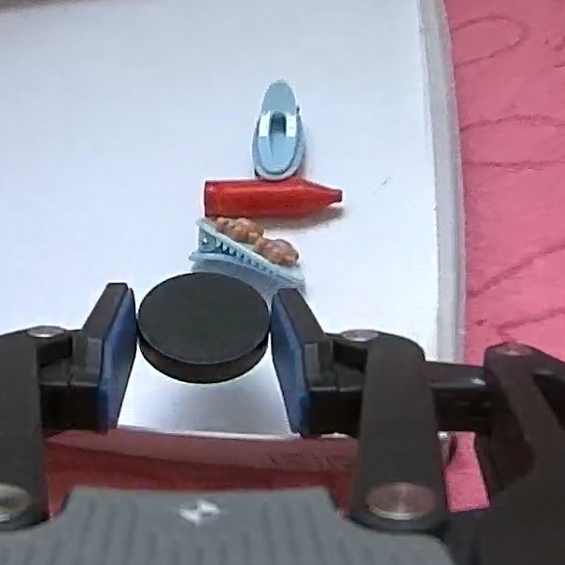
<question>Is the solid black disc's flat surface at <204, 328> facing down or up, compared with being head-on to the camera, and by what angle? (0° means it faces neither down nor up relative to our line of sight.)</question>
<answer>36 degrees up</answer>
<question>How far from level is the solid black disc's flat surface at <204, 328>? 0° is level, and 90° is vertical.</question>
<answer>16 degrees</answer>
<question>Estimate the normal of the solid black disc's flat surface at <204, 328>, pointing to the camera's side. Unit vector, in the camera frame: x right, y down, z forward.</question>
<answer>(0.03, -0.64, -0.77)</answer>
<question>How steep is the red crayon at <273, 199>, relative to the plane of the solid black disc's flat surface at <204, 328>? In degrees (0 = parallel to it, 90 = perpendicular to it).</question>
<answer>7 degrees</answer>
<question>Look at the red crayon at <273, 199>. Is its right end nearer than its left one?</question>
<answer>yep</answer>
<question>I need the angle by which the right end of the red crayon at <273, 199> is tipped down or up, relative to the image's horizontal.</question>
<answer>0 degrees</answer>
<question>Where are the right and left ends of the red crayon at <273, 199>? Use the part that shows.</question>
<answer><342, 199> and <204, 198></answer>
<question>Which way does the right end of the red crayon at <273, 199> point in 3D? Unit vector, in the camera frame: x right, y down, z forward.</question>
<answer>(0.99, 0.03, -0.15)</answer>
